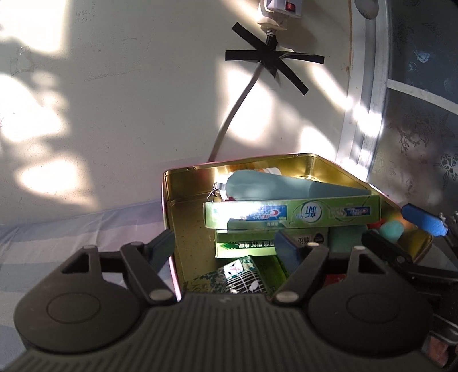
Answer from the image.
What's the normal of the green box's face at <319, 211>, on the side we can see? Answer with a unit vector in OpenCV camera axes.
(-0.28, 0.04, -0.96)
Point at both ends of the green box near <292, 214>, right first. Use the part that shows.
<380, 211> and <203, 213>
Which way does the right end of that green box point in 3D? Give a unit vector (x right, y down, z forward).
(0.96, -0.02, -0.27)
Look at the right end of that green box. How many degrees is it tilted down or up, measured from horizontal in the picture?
1° up
